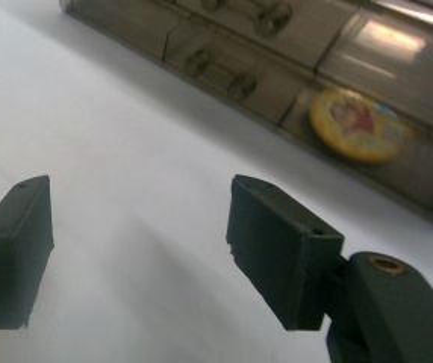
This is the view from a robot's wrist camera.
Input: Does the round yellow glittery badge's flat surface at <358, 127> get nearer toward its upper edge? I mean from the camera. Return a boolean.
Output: true
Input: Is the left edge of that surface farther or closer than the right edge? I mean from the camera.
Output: farther
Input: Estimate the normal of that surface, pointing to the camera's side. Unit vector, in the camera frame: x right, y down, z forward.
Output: (-0.47, 0.62, -0.63)
